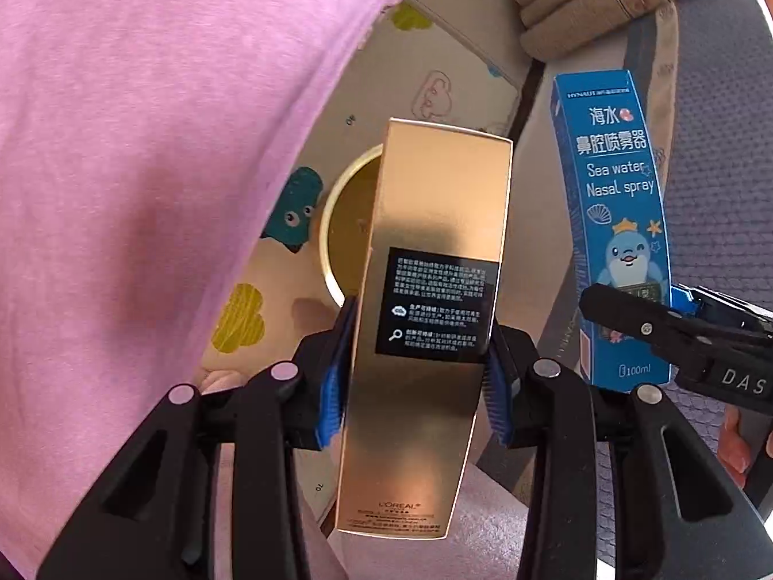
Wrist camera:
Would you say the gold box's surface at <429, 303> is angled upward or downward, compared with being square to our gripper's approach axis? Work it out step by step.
Normal (right, down, forward): (0.02, 0.10, -0.99)
Fingers: (0.06, -0.46, 0.89)
Result: Up.

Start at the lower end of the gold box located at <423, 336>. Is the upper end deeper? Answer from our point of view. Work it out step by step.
Ends: upper <450, 126>; lower <390, 539>
Axis, lower to upper (right, down, forward): (0.14, -0.99, -0.09)
Result: Nope.

